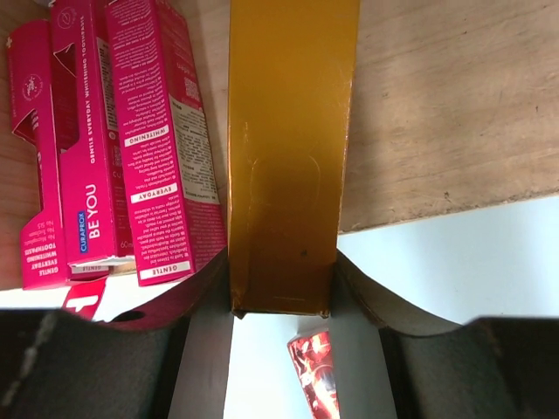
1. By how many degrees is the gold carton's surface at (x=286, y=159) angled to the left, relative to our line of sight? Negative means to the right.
-2
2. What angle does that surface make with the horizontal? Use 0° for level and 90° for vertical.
27°.
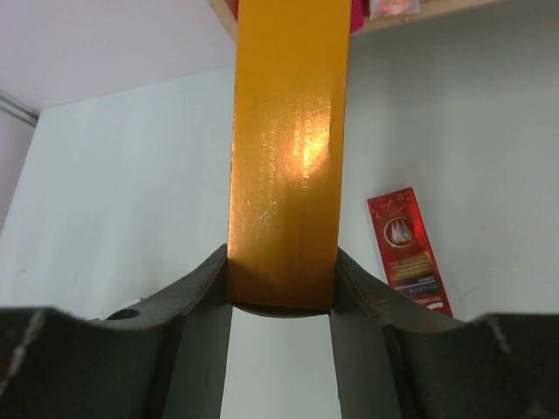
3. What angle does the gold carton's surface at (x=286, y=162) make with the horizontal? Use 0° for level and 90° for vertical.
26°.
